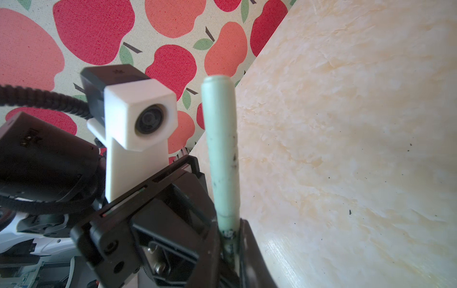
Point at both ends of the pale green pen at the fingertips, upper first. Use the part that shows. (216, 75) and (233, 270)
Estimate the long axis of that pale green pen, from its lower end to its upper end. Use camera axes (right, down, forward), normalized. (-0.07, -0.91, -0.41)
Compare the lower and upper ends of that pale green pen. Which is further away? lower
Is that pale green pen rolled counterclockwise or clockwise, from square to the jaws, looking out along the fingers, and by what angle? CCW by 4 deg
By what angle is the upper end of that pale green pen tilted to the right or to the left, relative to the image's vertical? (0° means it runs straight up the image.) left by 5 deg
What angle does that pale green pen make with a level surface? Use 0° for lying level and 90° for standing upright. 40 deg
